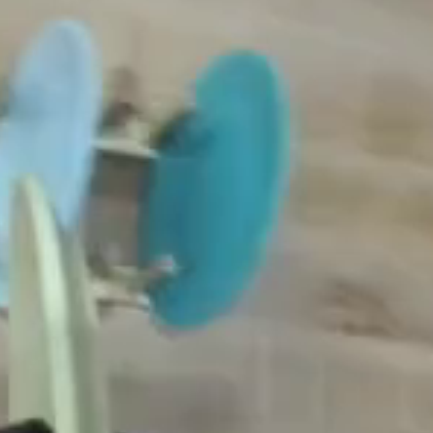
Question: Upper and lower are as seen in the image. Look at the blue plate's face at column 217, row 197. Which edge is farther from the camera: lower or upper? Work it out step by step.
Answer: Normal (right, down, forward): (-0.85, -0.24, -0.46)
Result: The upper edge.

